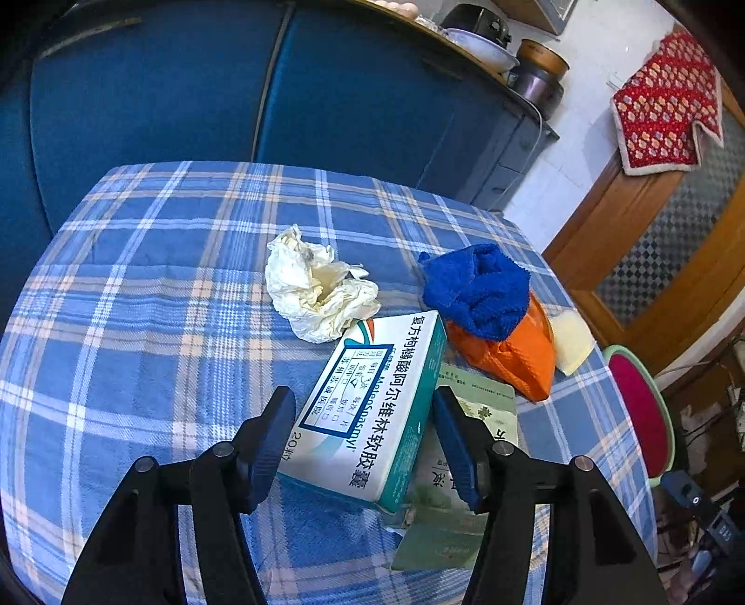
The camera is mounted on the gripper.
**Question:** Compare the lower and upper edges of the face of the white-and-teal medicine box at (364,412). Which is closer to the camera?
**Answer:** Lower.

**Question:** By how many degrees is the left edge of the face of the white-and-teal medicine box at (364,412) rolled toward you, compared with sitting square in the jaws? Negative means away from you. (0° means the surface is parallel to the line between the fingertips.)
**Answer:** -25

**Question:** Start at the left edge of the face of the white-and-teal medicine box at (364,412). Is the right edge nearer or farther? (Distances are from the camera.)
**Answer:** Nearer.

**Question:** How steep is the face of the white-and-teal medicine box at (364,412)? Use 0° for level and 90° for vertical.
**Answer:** 44°.

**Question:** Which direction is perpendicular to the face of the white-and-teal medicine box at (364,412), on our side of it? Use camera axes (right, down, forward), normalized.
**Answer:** x=-0.40, y=-0.74, z=-0.54

